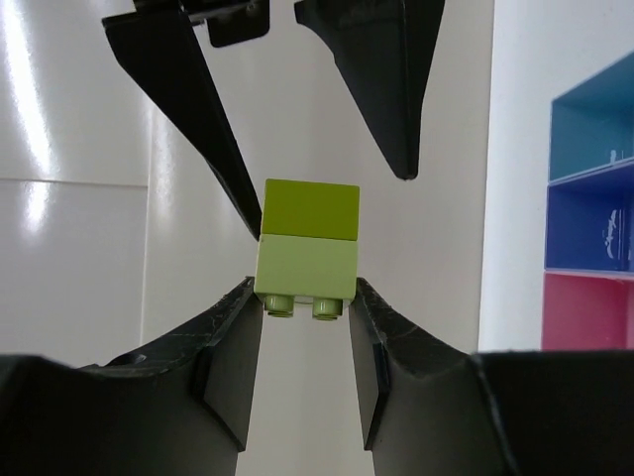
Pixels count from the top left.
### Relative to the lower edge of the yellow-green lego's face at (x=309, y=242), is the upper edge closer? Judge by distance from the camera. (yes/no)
No

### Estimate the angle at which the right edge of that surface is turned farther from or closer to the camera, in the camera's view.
Farther by 3 degrees

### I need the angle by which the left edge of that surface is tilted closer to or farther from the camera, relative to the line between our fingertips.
Closer by 4 degrees

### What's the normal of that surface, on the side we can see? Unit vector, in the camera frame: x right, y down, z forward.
x=0.06, y=-0.25, z=-0.97

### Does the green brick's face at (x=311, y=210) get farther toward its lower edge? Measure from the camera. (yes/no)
No

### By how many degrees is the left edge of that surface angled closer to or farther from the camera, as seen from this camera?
Closer by 3 degrees

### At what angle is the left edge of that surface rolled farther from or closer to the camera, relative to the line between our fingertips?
Closer by 4 degrees

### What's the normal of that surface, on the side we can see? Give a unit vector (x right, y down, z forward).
x=0.06, y=-0.28, z=-0.96

